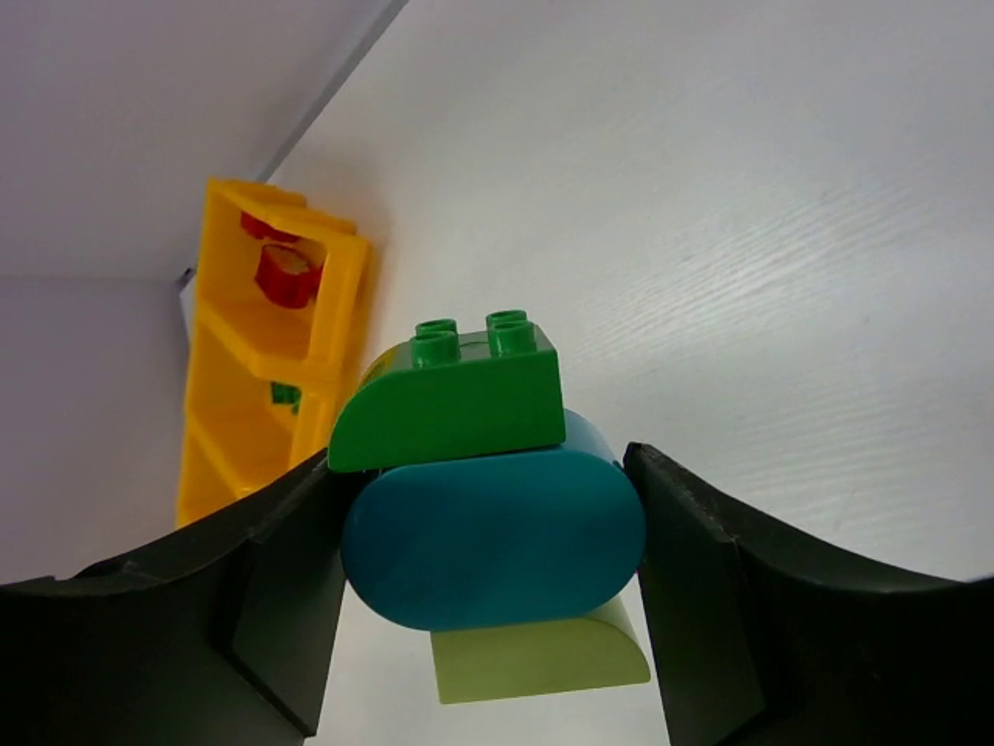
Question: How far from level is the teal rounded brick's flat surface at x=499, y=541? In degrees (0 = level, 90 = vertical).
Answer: 47°.

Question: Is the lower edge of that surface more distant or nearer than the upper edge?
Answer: More distant.

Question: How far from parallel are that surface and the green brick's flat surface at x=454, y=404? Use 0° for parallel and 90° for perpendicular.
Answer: 1°.

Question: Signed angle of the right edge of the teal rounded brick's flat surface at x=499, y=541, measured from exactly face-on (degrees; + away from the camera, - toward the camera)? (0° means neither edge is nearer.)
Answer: 2

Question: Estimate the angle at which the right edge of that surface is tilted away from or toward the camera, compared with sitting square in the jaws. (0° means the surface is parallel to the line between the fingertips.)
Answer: 2° away from the camera.

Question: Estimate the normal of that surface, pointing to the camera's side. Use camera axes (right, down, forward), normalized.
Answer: x=0.03, y=0.21, z=-0.98

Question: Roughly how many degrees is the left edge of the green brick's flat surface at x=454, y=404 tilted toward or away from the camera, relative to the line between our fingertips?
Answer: 2° toward the camera.

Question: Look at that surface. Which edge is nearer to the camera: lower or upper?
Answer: The upper edge.

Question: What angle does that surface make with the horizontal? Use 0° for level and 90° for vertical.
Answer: 47°.

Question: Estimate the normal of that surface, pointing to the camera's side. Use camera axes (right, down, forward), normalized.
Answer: x=0.03, y=0.20, z=-0.98

